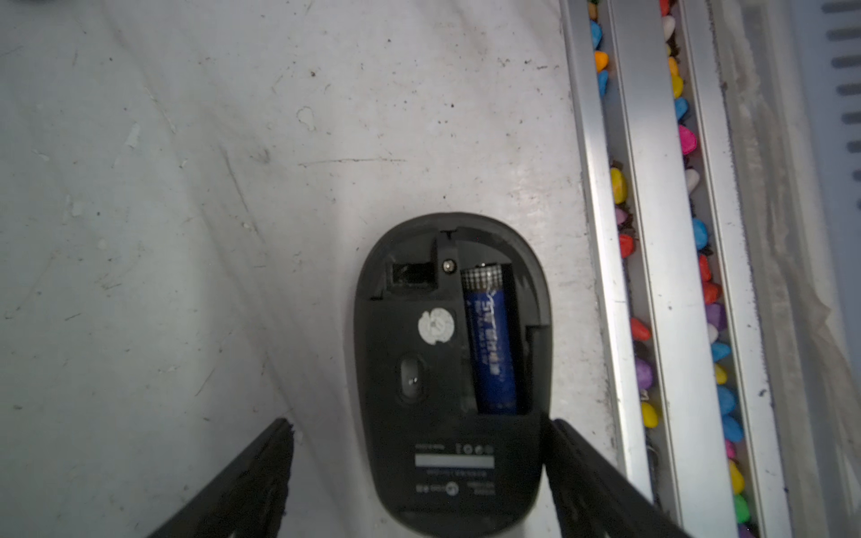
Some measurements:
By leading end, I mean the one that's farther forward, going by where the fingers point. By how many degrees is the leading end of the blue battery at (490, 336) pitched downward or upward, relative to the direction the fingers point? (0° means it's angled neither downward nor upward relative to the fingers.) 57° upward.
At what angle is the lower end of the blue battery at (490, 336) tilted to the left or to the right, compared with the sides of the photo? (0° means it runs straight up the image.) 6° to the right.
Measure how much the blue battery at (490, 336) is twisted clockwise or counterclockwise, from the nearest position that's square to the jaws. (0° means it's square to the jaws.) 6° counterclockwise.
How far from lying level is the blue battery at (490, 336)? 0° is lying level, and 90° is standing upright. 2°.
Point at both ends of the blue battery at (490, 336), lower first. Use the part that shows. (497, 414) and (482, 265)
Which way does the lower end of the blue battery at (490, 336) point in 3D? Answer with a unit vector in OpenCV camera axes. x=0.09, y=0.99, z=-0.09
